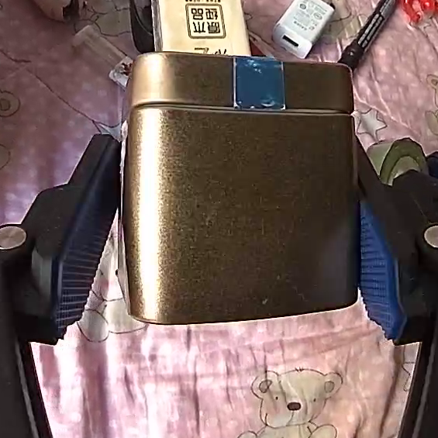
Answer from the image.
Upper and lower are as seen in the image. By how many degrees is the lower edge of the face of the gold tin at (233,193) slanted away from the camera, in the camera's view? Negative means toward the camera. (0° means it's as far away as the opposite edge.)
2
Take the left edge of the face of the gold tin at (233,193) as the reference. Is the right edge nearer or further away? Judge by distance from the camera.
Further away.
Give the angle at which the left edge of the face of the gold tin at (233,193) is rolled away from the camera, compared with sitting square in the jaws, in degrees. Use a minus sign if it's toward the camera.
-13
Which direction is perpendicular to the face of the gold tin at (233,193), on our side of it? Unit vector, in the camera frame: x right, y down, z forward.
(0.23, 0.08, -0.97)
